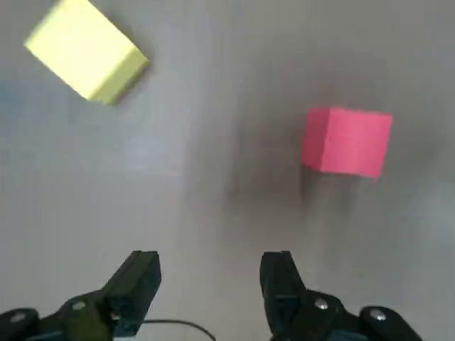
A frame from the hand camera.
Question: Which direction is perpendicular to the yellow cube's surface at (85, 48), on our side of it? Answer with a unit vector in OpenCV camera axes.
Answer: [0.11, 0.17, -0.98]

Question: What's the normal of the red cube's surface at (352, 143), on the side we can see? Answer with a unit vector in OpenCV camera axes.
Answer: [0.09, 0.20, -0.98]

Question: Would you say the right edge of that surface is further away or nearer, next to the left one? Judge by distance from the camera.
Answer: further away

